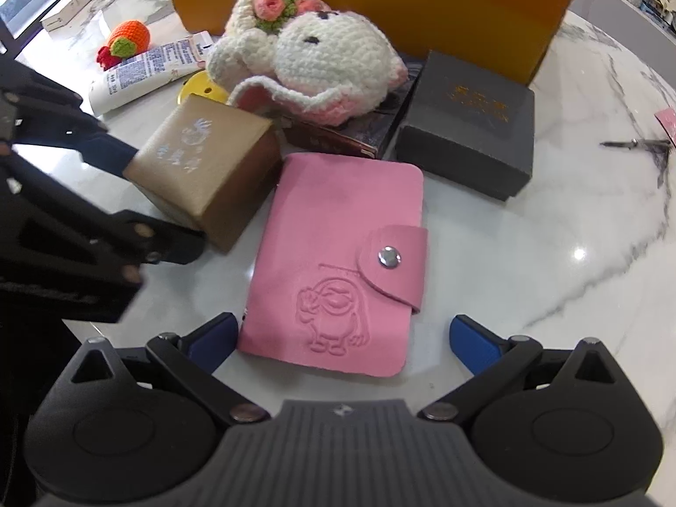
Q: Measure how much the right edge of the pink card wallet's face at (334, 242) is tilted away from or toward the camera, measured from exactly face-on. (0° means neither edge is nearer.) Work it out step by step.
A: Normal (right, down, forward): [-0.08, -0.30, -0.95]
Result: toward the camera by 5 degrees
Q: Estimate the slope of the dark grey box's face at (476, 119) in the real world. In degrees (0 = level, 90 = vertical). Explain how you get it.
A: Normal (right, down, forward): [-0.01, -0.30, -0.96]
Up: [-0.01, -0.31, -0.95]
Result: 1 degree
